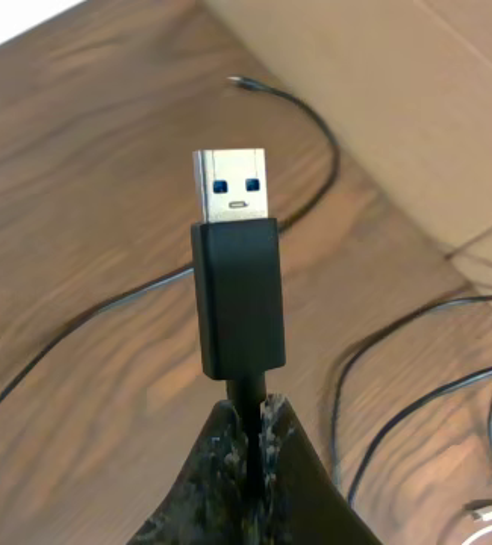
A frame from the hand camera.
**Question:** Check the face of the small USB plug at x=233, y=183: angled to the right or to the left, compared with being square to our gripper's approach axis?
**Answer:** to the right

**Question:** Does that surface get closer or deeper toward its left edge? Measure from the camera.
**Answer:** closer

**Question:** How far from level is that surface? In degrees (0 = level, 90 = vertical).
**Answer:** 22 deg

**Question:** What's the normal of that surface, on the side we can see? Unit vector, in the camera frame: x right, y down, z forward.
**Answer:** x=0.18, y=0.07, z=-0.98

